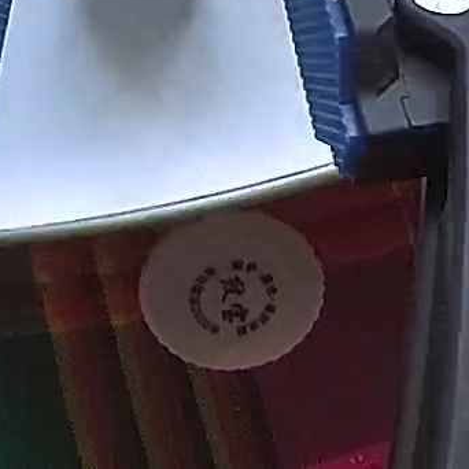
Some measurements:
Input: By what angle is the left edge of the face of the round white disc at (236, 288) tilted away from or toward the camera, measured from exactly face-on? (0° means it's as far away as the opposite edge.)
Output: 7 degrees toward
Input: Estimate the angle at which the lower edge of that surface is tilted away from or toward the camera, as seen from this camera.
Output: 6 degrees away
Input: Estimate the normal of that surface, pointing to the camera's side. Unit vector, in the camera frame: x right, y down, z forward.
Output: x=0.12, y=0.04, z=-0.99
